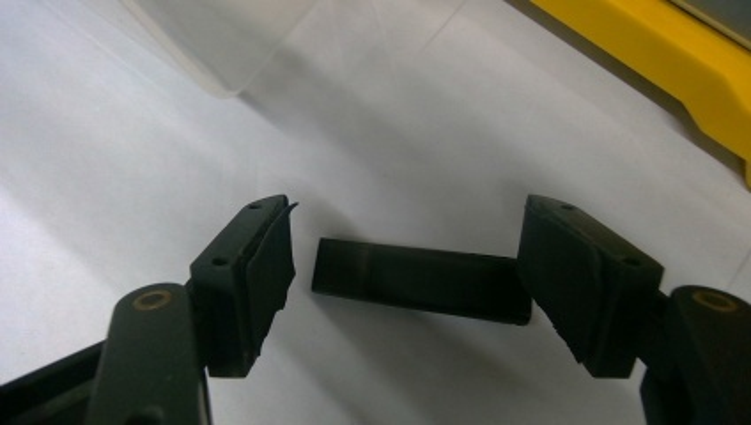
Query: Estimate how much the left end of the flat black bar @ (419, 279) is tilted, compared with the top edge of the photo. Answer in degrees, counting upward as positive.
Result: 6
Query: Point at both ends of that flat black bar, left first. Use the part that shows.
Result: (314, 267) and (532, 292)
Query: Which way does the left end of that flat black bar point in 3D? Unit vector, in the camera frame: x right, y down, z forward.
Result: [-0.99, -0.10, 0.09]
